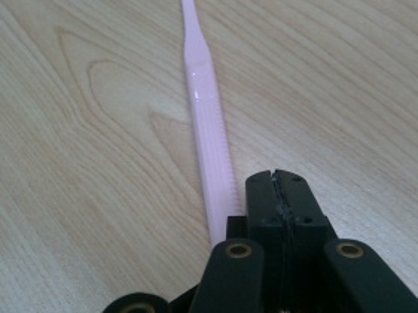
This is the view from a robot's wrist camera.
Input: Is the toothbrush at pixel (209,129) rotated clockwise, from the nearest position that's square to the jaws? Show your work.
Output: Ends: upper (187,0); lower (228,244)
Axis, lower to upper (right, down, forward): (-0.14, -0.89, 0.44)
Fingers: (0.10, -0.24, 0.96)
Result: No.
